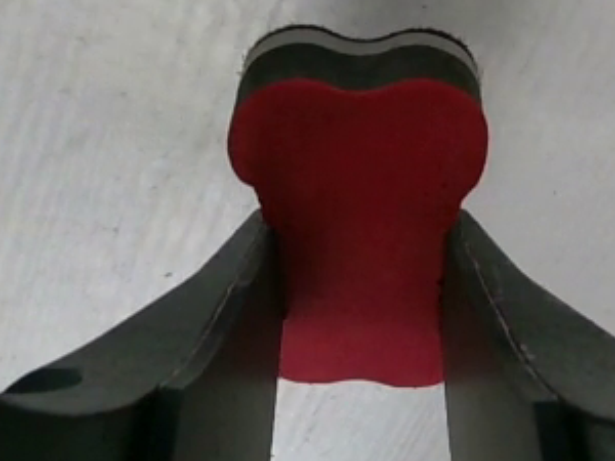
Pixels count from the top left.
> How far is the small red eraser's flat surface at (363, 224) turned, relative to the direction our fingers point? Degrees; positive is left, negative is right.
1
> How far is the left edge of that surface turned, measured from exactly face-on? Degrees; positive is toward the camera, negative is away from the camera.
-2
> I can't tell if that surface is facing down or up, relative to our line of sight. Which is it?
Down
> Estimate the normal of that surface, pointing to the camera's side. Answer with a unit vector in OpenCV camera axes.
(-0.08, 0.70, -0.71)
